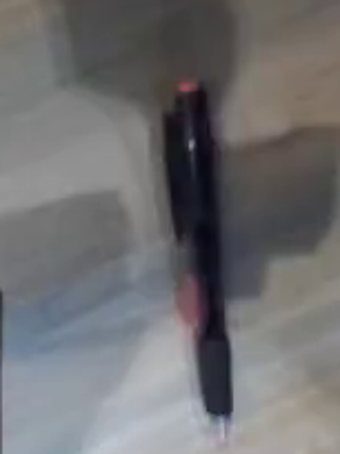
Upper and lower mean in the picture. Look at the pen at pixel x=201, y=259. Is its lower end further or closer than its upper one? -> further
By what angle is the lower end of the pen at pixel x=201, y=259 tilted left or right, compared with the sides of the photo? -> 7° right
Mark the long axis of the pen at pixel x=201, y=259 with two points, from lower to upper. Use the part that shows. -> x=222, y=439 and x=181, y=82
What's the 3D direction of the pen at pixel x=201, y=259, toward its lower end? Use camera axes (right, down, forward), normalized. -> (0.12, 0.89, 0.44)
